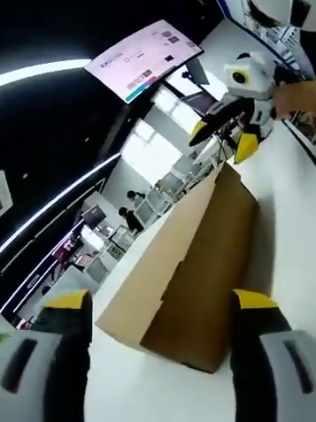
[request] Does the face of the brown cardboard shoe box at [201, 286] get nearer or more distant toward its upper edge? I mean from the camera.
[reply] more distant
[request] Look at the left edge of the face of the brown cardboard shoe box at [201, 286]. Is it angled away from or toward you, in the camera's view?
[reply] toward me
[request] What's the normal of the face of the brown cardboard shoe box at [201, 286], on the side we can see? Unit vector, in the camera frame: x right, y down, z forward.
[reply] x=0.53, y=-0.41, z=-0.74
